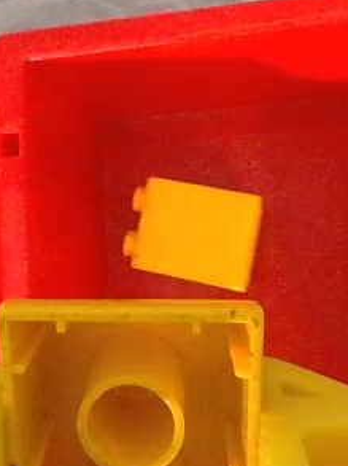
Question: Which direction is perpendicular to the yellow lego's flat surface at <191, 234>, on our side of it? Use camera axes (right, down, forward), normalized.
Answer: [-0.16, -0.01, -0.99]

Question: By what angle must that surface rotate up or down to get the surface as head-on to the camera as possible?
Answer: Turn it 1° down.

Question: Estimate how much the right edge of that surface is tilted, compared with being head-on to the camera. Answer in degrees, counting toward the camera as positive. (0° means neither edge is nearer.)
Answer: 7

